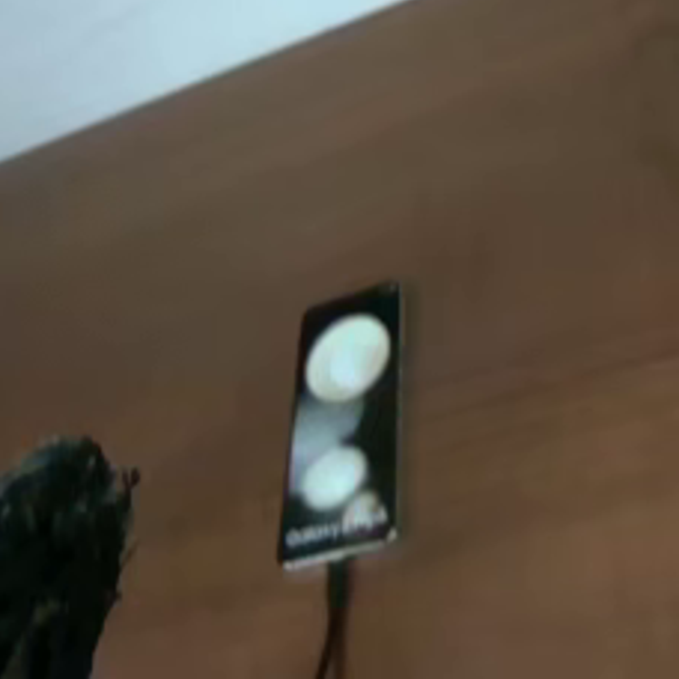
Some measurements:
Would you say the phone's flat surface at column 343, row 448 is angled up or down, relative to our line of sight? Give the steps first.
Normal (right, down, forward): (-0.52, -0.48, -0.71)
Result: Up.
